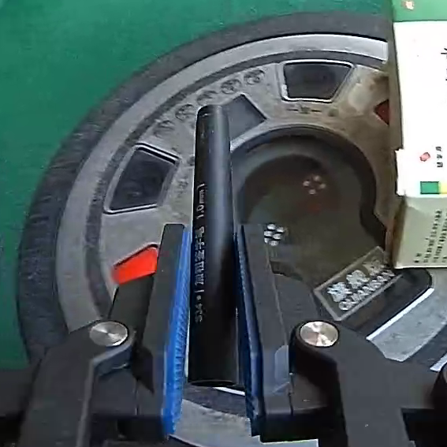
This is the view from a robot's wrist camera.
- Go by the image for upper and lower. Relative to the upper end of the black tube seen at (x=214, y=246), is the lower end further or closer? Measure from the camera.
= closer
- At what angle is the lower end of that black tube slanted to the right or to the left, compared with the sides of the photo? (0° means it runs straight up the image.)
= 1° to the left
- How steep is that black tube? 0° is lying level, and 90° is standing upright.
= 4°
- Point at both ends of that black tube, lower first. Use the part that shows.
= (x=211, y=386) and (x=216, y=105)
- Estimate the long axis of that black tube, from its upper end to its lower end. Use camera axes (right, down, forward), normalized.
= [0.00, 0.81, -0.58]
